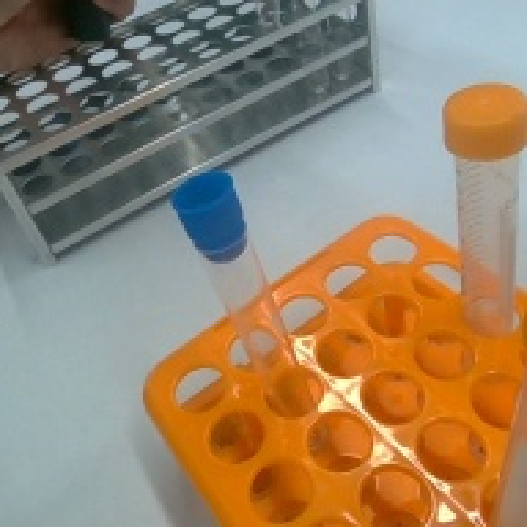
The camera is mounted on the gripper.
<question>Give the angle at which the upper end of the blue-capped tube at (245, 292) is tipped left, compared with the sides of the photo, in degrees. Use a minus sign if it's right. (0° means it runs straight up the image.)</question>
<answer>23</answer>
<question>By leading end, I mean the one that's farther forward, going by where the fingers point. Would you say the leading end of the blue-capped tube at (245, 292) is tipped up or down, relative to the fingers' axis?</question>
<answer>Down</answer>
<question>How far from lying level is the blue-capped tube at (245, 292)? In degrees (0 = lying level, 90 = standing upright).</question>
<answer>86°</answer>
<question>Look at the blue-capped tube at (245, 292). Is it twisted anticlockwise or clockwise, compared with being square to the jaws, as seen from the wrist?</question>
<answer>Anticlockwise</answer>
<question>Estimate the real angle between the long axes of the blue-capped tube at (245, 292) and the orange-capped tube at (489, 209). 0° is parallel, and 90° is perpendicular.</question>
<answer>2°</answer>
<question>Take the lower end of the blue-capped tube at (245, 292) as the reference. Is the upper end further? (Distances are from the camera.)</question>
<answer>Nope</answer>
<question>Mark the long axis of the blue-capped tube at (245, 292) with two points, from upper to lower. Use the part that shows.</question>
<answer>(195, 176) and (298, 416)</answer>
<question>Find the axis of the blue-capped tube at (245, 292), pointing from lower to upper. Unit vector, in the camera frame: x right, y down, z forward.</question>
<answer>x=-0.24, y=-0.64, z=-0.73</answer>
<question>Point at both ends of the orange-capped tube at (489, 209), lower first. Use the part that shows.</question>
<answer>(490, 335) and (487, 83)</answer>
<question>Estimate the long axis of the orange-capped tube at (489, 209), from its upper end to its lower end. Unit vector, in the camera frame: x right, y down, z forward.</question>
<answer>x=0.24, y=0.67, z=0.70</answer>
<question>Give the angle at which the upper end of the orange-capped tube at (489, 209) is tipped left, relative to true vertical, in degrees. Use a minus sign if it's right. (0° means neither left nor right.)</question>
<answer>4</answer>
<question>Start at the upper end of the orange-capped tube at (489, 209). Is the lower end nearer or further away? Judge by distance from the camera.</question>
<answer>Further away</answer>
